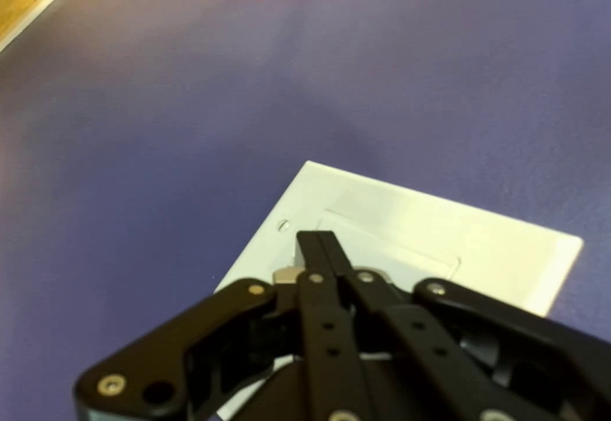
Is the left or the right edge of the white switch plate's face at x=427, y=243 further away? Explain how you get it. Normal (right, down, forward): (-0.42, -0.53, -0.74)
Result: the left edge
